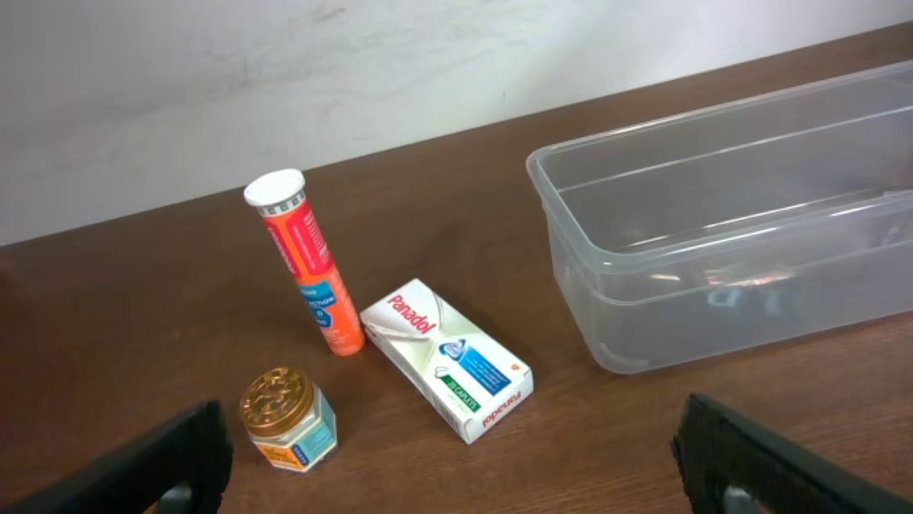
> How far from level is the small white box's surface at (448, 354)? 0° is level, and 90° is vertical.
2 degrees
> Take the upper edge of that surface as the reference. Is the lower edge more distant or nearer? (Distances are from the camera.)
nearer
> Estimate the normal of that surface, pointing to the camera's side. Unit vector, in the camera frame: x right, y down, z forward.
x=-0.17, y=-0.76, z=-0.63
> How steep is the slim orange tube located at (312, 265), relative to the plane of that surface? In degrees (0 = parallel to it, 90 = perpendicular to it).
88 degrees
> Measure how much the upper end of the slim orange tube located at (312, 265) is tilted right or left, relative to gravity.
left by 1 degree
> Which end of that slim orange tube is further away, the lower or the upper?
lower
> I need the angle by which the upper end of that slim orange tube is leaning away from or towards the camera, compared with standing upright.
towards by 3 degrees
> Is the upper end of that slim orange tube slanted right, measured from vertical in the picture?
no
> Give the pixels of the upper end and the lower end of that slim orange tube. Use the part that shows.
(266, 174) and (356, 351)
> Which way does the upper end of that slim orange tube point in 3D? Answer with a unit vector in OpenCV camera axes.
x=-0.17, y=-0.74, z=-0.65
